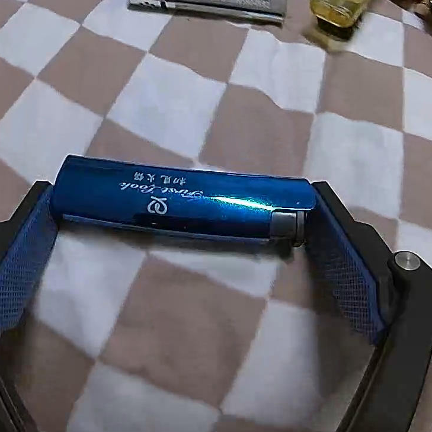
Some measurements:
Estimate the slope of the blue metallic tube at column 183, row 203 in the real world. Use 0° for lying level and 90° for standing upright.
1°
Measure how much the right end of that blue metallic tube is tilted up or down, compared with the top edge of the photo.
6° down
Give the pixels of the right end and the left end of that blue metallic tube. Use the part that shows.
column 315, row 212 and column 52, row 184
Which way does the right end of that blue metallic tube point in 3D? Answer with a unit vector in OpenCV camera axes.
x=0.99, y=0.09, z=0.05
